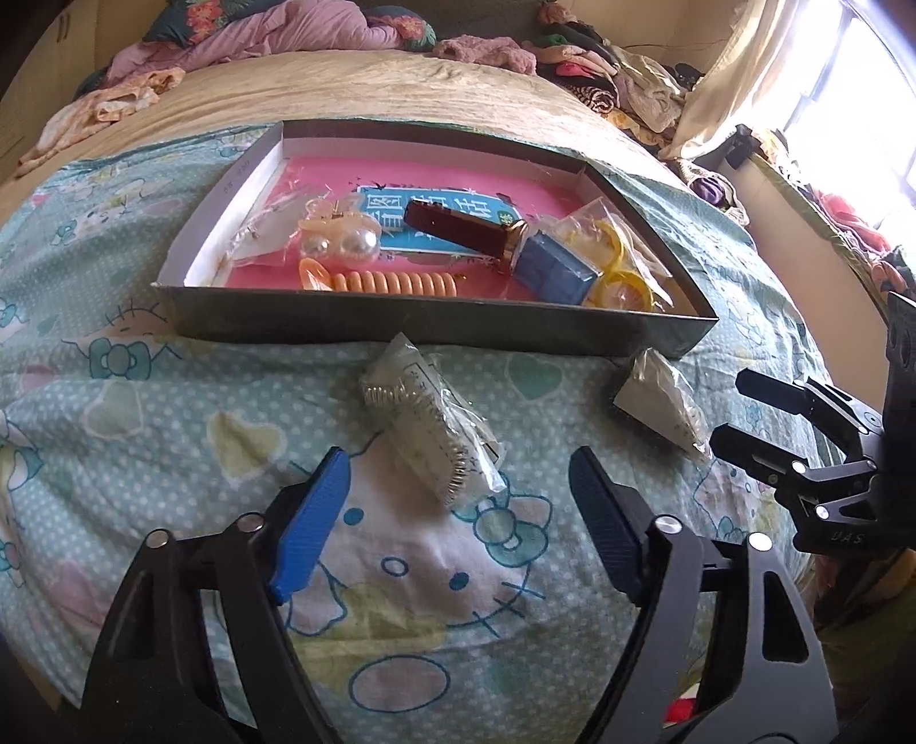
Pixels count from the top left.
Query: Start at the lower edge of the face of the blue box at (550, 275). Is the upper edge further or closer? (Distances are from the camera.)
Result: closer
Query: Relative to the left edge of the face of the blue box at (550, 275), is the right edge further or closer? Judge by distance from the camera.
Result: closer
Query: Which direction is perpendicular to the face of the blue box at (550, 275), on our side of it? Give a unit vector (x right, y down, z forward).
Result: (-0.64, 0.41, -0.65)
